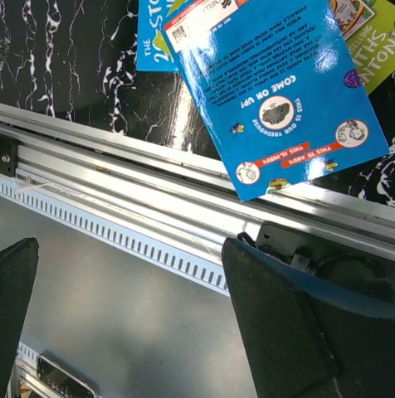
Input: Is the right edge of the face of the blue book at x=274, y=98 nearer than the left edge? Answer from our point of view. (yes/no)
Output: yes
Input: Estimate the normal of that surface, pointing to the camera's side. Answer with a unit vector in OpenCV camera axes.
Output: x=-0.35, y=0.34, z=-0.87
